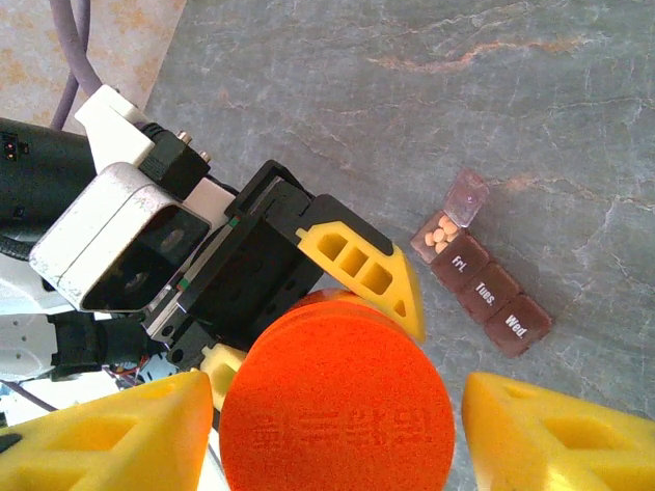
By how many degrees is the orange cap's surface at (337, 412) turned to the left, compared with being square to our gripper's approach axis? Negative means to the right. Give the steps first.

Normal (right, down, forward): (0.03, -0.07, -1.00)
Fingers: (0.02, -0.45, 0.89)
Result: -3

